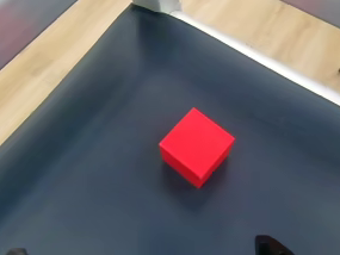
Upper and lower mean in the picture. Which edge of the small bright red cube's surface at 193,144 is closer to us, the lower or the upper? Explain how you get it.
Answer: Normal (right, down, forward): x=-0.06, y=-0.37, z=-0.93
Result: Lower.
